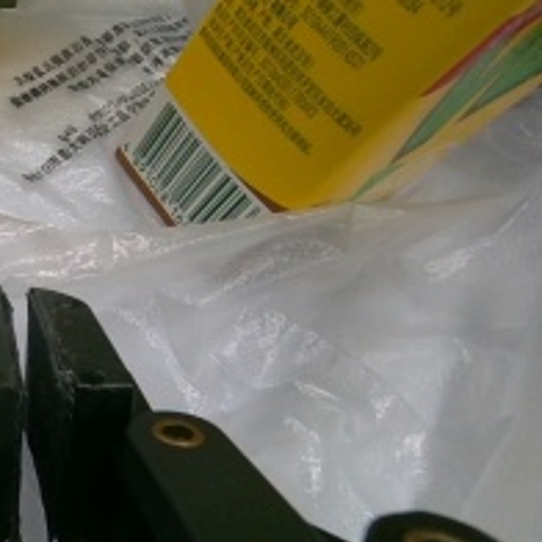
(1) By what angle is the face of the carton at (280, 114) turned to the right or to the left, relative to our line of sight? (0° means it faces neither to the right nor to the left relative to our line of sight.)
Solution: Left by 30°
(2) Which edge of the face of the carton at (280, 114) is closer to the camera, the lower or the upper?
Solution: Upper
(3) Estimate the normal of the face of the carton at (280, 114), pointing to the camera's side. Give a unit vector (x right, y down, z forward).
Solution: x=-0.50, y=0.30, z=-0.81
